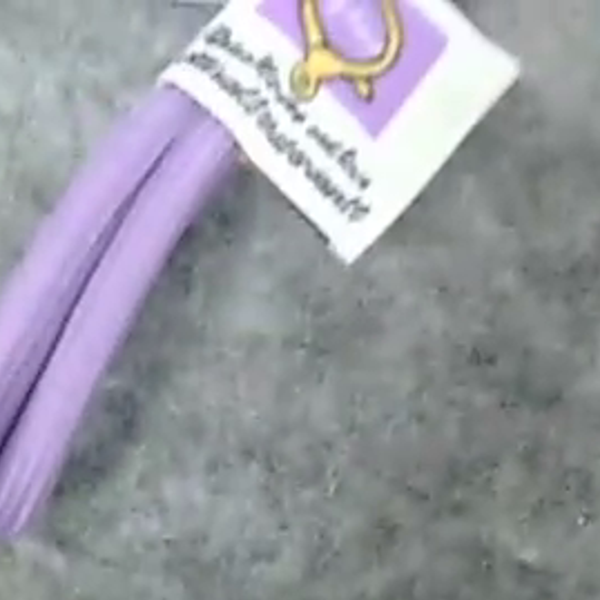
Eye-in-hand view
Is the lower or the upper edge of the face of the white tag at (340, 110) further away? Upper.
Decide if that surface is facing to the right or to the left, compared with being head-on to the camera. Right.
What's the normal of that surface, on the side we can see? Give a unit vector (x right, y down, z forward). [0.22, -0.29, -0.93]
